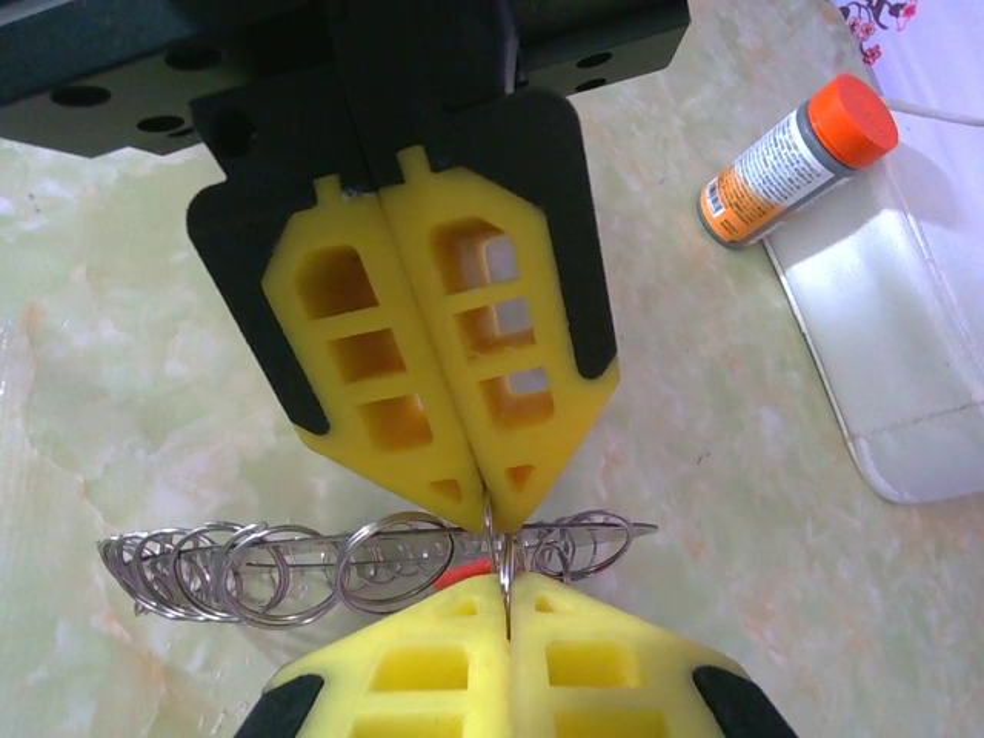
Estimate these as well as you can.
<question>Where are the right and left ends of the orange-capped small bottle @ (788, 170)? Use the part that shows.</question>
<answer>(881, 99) and (708, 231)</answer>
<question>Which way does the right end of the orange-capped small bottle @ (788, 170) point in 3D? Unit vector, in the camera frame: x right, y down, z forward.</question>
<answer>(0.43, -0.37, -0.82)</answer>
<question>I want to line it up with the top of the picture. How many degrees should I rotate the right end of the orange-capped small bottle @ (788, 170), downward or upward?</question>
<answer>turn it downward by 38°</answer>
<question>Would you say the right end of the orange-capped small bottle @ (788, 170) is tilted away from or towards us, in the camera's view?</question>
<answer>towards us</answer>
